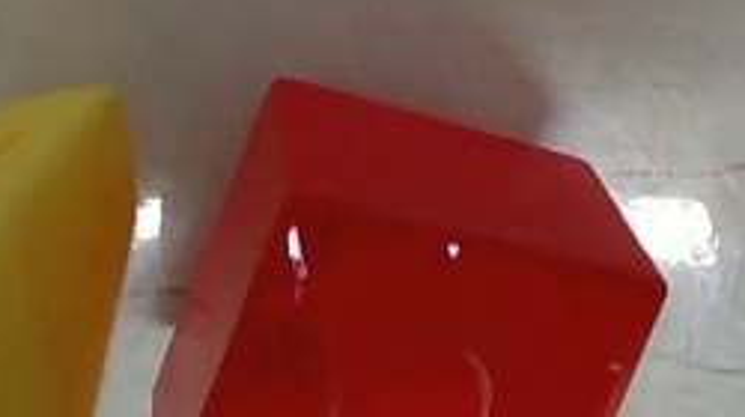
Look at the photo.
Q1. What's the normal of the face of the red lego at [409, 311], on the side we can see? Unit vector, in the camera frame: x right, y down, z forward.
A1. x=0.11, y=0.45, z=-0.89

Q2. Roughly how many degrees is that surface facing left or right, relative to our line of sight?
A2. 10° right

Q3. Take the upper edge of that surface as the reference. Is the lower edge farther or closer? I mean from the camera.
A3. farther

